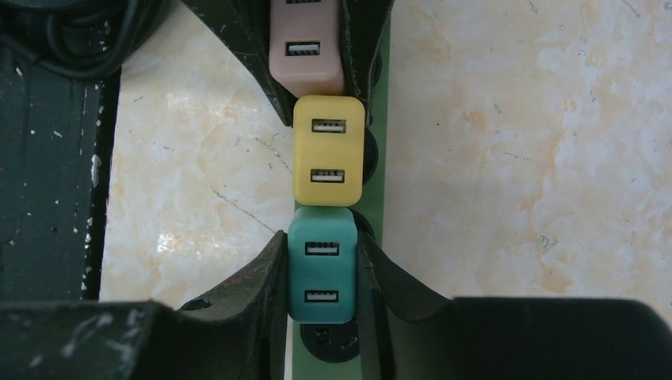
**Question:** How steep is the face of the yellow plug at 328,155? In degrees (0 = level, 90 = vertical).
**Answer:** 3 deg.

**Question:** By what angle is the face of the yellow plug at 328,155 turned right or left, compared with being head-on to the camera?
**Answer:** 2 deg left.

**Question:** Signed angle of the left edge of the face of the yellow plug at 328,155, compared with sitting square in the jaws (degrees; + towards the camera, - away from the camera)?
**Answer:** -1

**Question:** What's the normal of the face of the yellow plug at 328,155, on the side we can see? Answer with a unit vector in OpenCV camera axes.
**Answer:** (-0.01, 0.04, -1.00)

